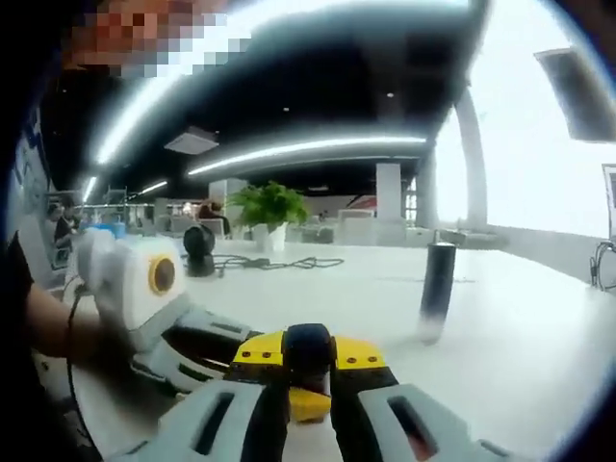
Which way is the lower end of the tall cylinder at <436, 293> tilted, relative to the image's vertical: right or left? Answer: Left.
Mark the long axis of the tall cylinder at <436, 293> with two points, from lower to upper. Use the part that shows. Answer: <426, 342> and <442, 242>
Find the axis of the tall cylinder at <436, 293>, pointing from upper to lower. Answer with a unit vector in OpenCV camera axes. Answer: (0.00, 1.00, 0.05)
